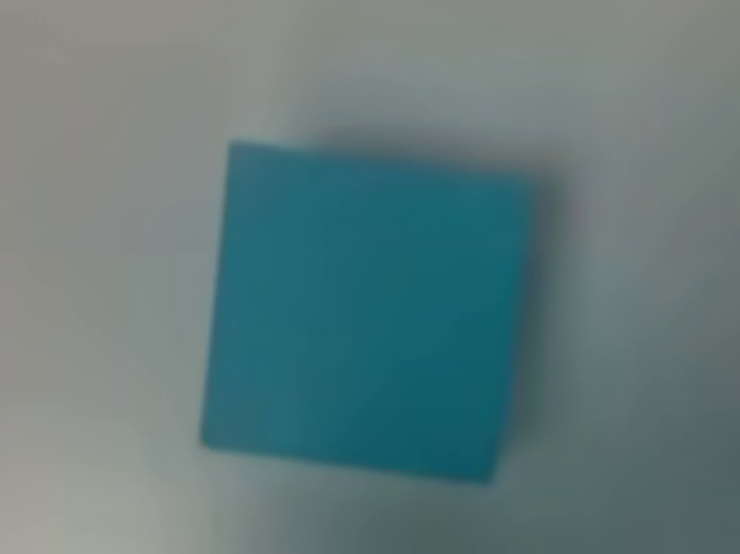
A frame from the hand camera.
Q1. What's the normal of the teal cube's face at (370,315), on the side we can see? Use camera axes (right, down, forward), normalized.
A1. x=-0.04, y=-0.09, z=-1.00

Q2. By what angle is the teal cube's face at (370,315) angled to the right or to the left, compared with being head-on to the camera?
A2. left by 2 degrees

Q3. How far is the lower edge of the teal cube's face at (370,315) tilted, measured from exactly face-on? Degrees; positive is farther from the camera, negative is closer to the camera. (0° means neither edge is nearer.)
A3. -3

